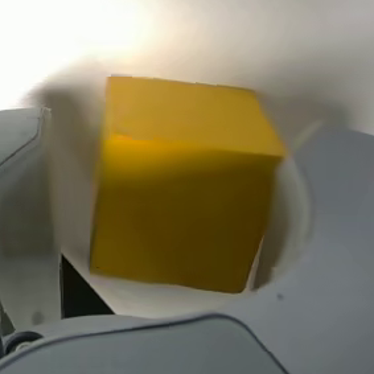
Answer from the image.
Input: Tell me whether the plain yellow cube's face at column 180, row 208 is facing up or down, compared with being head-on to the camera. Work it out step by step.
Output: Normal (right, down, forward): (0.03, 0.48, -0.88)
Result: down
